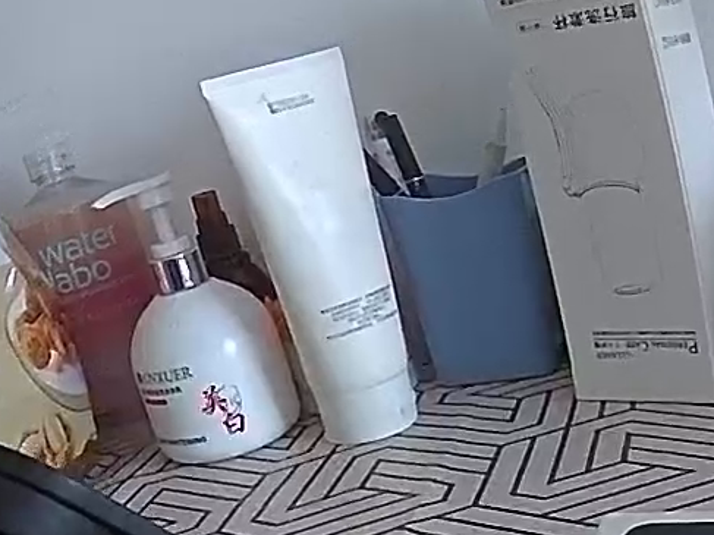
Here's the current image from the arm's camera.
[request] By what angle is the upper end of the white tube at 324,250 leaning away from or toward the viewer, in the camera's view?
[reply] toward by 5 degrees
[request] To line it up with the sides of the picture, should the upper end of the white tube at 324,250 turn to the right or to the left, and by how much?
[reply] turn it right by 14 degrees
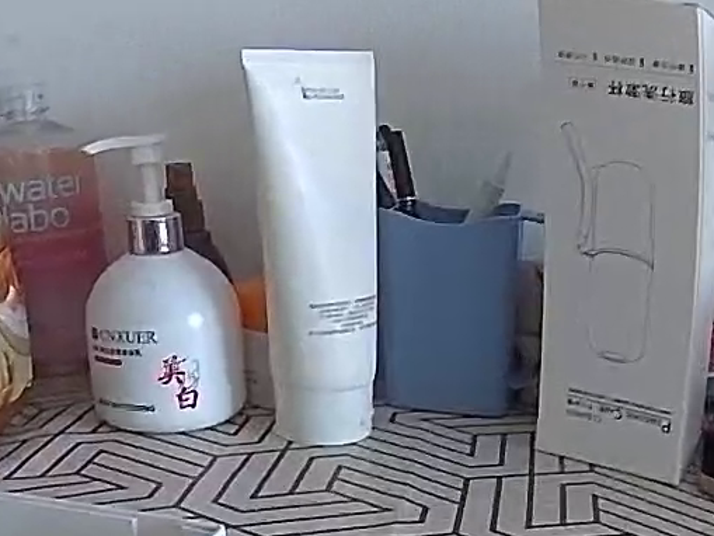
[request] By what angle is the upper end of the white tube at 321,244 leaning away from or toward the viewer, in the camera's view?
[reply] toward by 5 degrees
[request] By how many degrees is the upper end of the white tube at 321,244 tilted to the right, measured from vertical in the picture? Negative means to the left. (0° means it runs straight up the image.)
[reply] -3
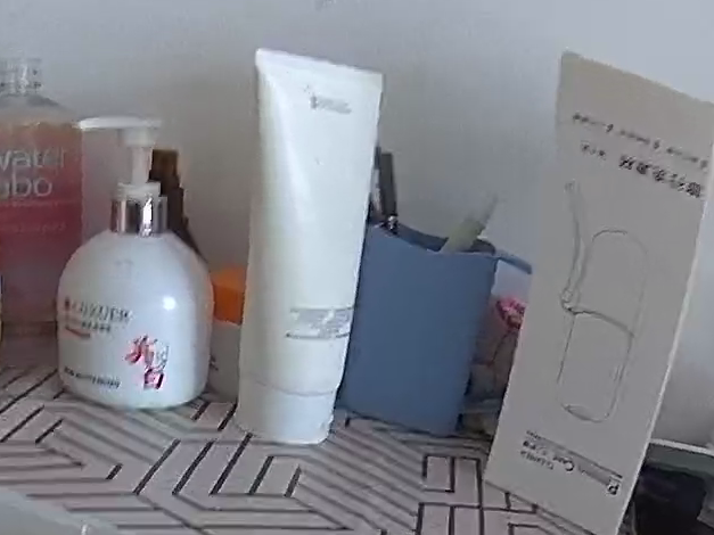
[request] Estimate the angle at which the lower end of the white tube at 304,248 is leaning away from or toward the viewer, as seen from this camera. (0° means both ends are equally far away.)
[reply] away by 7 degrees
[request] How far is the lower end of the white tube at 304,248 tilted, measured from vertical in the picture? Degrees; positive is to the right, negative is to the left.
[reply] -5
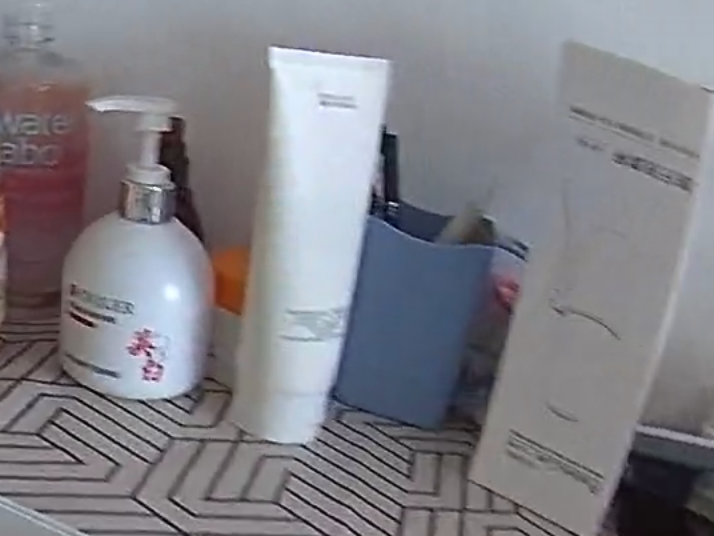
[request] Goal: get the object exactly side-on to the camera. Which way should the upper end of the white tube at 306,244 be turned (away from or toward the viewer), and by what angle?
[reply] turn it away from the viewer by 12 degrees
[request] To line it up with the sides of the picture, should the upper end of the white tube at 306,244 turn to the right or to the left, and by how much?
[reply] turn it left by 10 degrees
